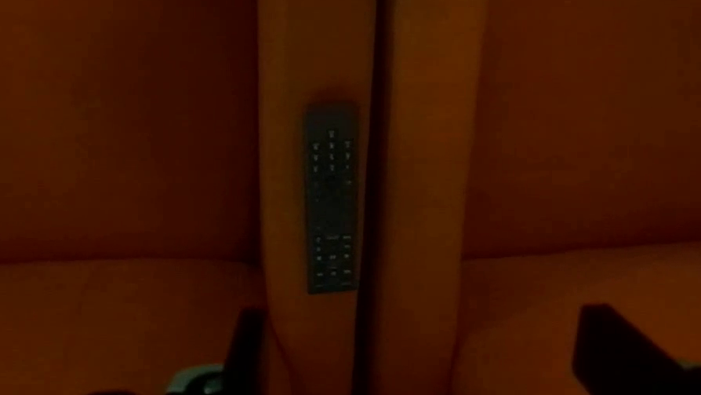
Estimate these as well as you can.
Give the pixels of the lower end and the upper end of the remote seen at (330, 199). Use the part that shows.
(333, 293) and (327, 101)
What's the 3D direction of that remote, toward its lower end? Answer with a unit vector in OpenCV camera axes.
(0.02, 0.94, 0.35)
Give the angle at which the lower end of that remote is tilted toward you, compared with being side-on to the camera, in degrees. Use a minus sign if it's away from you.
-21
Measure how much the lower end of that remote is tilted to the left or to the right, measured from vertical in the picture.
right by 2 degrees
